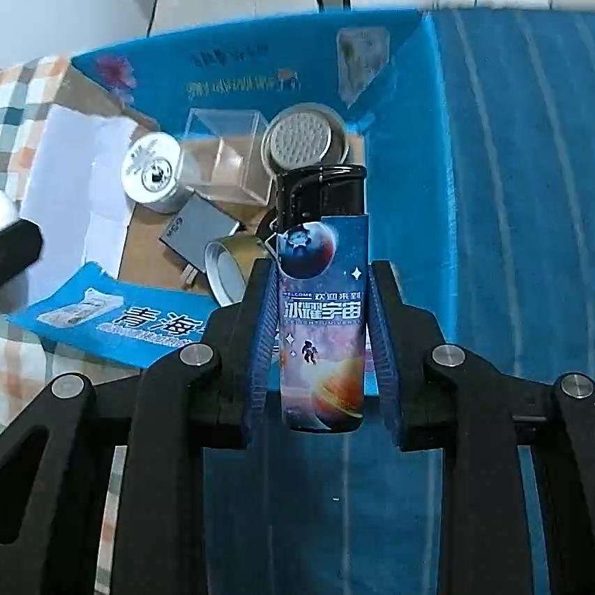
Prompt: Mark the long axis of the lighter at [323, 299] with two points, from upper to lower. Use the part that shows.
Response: [322, 165] and [324, 432]

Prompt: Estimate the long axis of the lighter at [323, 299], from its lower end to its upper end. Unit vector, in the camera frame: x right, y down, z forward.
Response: x=-0.01, y=-0.97, z=-0.26

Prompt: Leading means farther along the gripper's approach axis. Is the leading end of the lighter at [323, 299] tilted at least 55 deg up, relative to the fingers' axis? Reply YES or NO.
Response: YES

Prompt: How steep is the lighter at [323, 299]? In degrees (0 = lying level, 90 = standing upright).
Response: 19 deg

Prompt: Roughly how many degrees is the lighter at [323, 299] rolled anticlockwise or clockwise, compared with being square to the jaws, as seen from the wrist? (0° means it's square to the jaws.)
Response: 1 deg anticlockwise

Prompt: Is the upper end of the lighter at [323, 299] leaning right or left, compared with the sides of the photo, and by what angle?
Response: 0 deg

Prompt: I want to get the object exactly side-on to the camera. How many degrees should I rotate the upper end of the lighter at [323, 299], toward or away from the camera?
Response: turn it 17 deg away from the camera

